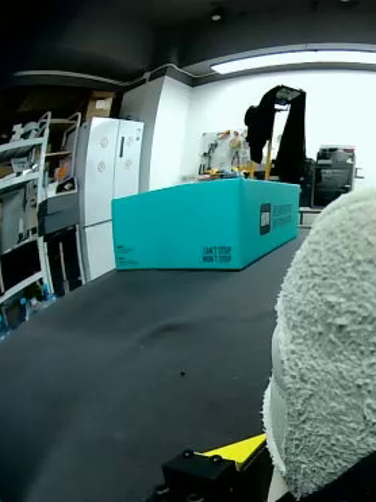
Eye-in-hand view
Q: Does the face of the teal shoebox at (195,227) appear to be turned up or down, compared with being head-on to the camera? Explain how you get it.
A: Normal (right, down, forward): [-0.57, 0.21, -0.80]
Result: Down
